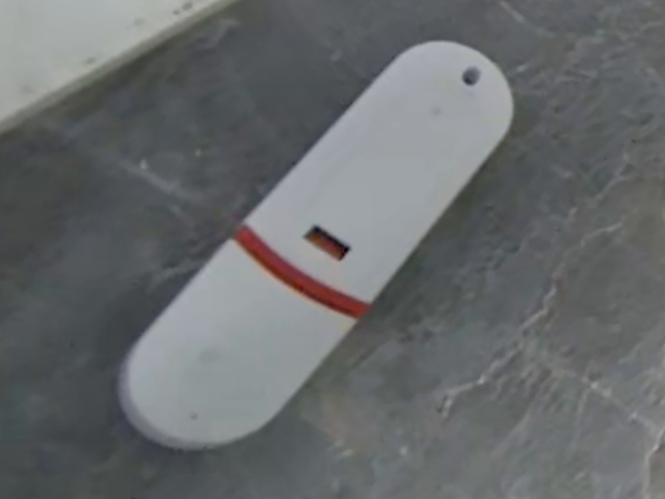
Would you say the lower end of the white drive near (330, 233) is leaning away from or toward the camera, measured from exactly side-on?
Toward.
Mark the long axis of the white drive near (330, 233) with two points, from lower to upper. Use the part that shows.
(153, 440) and (482, 55)
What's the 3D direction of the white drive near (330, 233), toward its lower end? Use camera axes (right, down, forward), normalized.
[-0.56, 0.77, -0.32]
